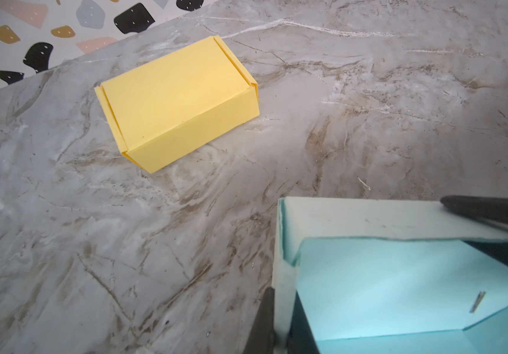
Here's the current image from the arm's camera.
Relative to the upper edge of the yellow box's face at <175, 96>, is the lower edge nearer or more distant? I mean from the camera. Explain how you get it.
Normal (right, down, forward): [-0.12, -0.42, -0.90]
Result: Nearer.
